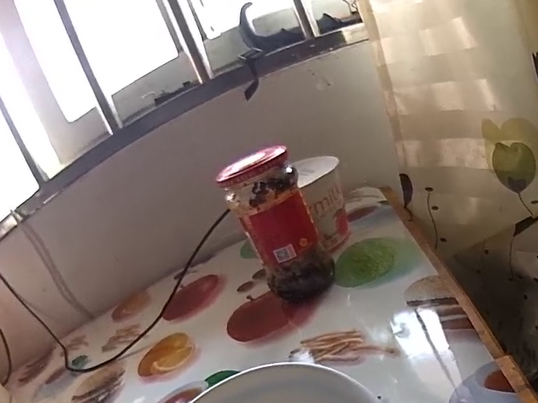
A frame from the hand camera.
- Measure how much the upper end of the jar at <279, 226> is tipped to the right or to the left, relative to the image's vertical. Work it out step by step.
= Ends: upper <249, 155>; lower <310, 298>
Result: 23° to the left.
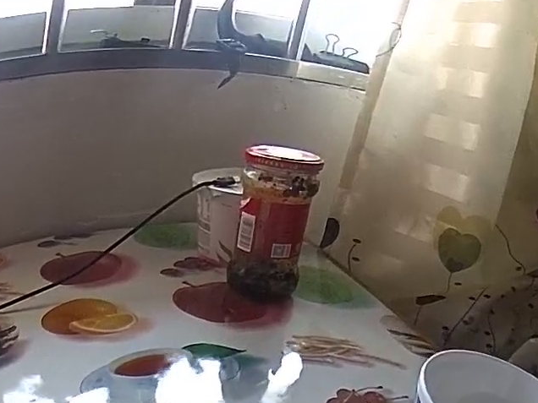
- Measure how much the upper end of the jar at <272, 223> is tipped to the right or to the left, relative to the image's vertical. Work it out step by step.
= Ends: upper <292, 148>; lower <254, 300>
Result: 14° to the right.
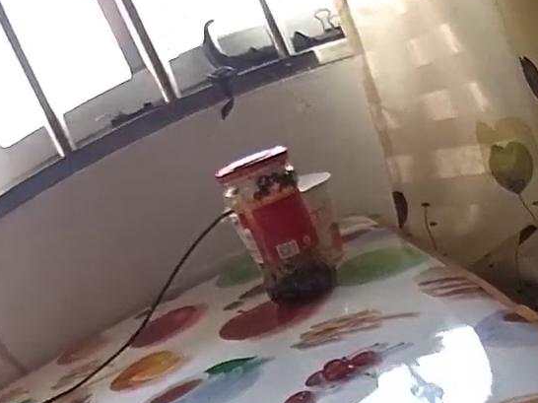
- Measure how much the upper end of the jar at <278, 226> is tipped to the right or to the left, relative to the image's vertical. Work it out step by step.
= Ends: upper <245, 156>; lower <311, 298>
Result: 25° to the left.
